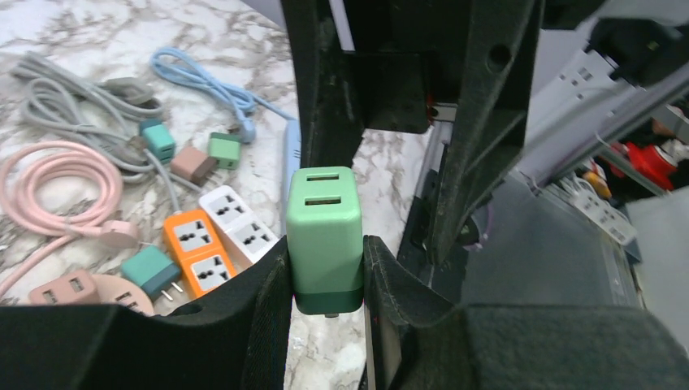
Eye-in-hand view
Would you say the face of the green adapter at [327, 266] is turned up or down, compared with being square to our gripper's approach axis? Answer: up
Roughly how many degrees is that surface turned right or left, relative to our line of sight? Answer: 0°
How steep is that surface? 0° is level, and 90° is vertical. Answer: 63°
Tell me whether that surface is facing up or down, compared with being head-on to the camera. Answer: down
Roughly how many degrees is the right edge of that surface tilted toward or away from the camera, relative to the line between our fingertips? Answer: away from the camera by 2°
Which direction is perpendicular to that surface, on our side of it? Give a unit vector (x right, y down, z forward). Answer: (0.03, 0.40, -0.92)
